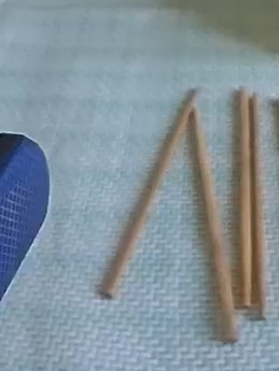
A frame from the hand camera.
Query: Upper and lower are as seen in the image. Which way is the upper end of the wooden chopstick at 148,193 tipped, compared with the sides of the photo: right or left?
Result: right
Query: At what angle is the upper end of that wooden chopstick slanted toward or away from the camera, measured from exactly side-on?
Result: away from the camera by 45°
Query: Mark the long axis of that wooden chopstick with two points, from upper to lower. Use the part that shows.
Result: 194,90 and 104,297
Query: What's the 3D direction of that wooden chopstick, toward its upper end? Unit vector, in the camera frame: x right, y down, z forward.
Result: x=0.31, y=-0.65, z=0.70
